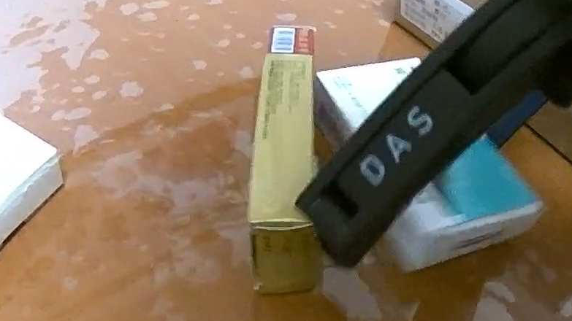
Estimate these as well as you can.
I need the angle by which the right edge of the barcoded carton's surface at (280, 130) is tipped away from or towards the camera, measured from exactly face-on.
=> 3 degrees away.
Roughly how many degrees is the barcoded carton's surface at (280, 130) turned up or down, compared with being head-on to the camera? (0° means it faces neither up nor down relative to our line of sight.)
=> 51 degrees up.
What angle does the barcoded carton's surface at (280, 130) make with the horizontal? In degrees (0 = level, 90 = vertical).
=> 1 degree.
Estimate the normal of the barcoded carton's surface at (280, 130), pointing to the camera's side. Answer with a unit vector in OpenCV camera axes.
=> [0.03, -0.74, -0.67]
